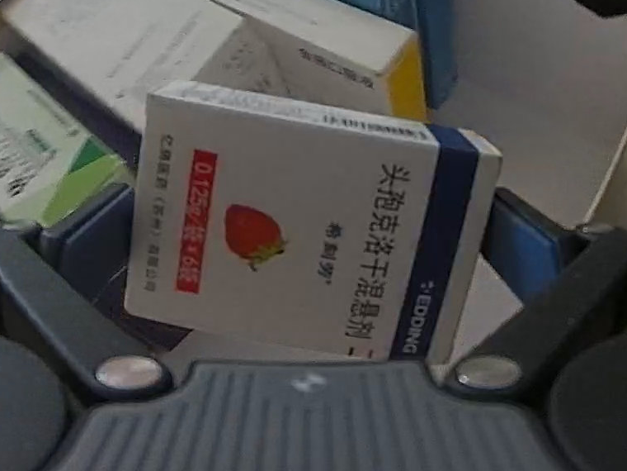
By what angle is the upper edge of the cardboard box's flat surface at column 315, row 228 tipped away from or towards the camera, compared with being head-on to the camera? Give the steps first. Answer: Normal (right, down, forward): x=-0.04, y=0.32, z=-0.95
Result: towards by 18 degrees
